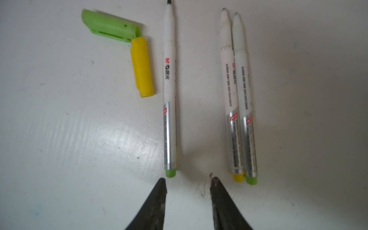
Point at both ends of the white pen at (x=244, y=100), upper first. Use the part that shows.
(x=236, y=12) and (x=251, y=184)
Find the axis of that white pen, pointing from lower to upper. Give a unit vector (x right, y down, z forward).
[-0.12, -0.99, -0.08]
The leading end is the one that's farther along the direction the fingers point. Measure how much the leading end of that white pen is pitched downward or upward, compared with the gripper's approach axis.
up by 66°
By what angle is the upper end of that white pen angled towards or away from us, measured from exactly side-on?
towards by 2°
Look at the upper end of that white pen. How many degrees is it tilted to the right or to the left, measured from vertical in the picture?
left by 5°
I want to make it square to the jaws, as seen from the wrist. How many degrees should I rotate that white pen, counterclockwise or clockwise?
turn it CW by 7°
